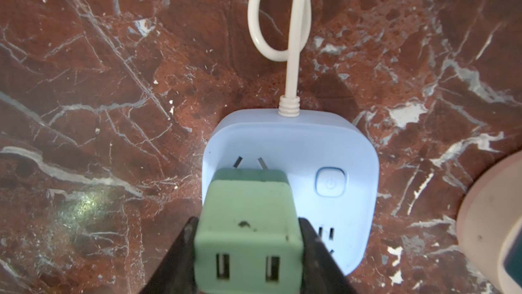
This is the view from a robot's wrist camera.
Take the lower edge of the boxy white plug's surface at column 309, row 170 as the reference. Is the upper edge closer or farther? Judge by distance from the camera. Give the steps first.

Normal (right, down, forward): (0.00, 0.39, -0.92)
Result: closer

